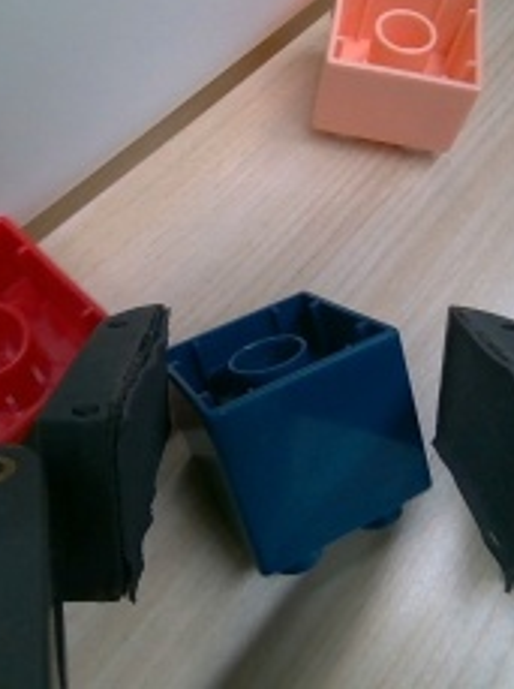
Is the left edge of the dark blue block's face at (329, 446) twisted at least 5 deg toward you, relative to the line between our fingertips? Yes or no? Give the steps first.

Normal (right, down, forward): (0.38, 0.20, -0.91)
Line between the fingertips: (1.00, 0.00, 0.01)
Result: yes

